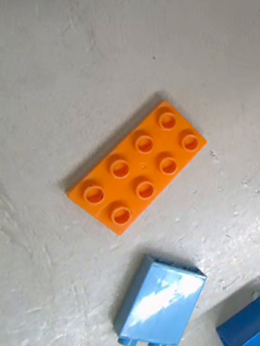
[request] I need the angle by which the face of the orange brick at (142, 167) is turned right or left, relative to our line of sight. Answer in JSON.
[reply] {"direction": "right", "degrees": 9}
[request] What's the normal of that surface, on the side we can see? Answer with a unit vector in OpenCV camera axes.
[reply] (0.14, 0.08, -0.99)
